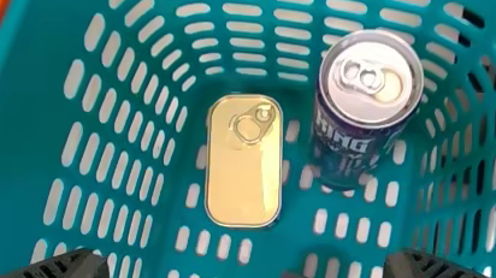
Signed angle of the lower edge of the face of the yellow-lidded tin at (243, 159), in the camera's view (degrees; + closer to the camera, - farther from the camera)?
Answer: 15
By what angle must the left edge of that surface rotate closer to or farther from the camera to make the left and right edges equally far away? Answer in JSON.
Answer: {"turn": "closer", "degrees": 6}
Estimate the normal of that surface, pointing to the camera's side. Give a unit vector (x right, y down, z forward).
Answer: [-0.08, -0.29, -0.95]
